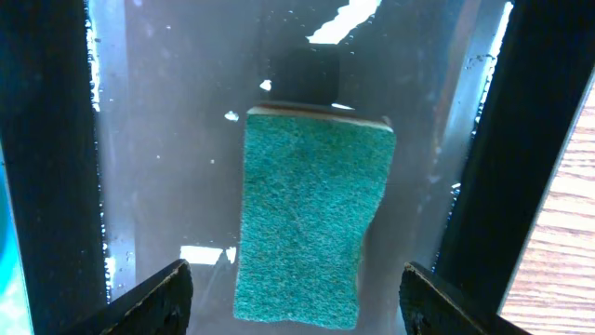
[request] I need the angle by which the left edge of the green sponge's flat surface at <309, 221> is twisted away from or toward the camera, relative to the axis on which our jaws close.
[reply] 1° away from the camera
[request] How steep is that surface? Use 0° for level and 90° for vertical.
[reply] 4°
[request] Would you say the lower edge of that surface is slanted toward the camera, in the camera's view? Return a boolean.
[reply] false
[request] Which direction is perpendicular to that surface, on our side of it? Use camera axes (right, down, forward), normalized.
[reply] x=-0.02, y=0.24, z=-0.97
